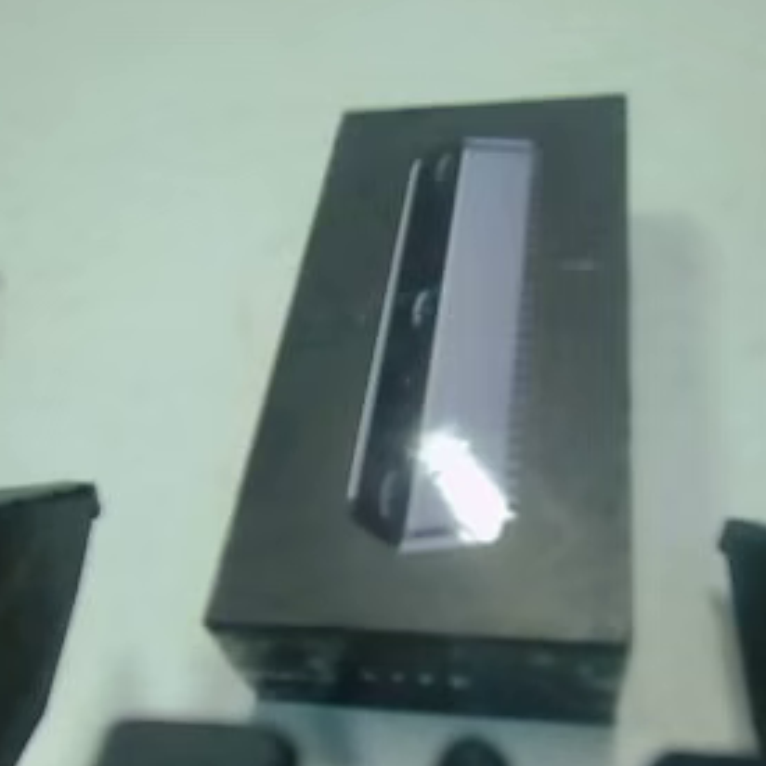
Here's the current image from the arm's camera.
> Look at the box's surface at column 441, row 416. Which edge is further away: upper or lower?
upper
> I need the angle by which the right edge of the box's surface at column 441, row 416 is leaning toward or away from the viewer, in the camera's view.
6° toward
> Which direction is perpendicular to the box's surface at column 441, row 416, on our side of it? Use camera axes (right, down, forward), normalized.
x=-0.14, y=-0.68, z=-0.72
